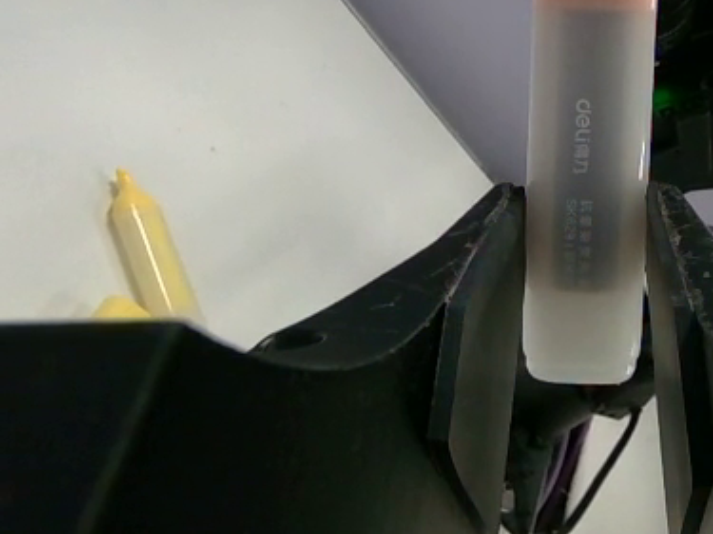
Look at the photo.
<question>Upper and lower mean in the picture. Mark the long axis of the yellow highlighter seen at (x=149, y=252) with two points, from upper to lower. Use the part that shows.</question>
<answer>(x=116, y=170) and (x=182, y=332)</answer>
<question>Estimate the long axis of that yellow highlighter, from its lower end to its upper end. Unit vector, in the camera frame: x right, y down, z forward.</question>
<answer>[-0.43, -0.87, 0.24]</answer>
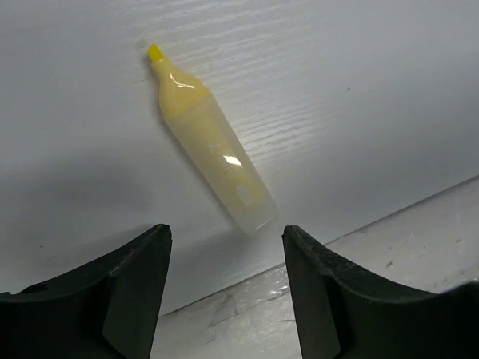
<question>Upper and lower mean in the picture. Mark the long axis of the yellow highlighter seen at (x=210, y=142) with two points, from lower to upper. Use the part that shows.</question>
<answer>(x=265, y=229) and (x=149, y=45)</answer>
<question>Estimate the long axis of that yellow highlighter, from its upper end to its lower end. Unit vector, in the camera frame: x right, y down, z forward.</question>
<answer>[0.46, 0.73, 0.50]</answer>
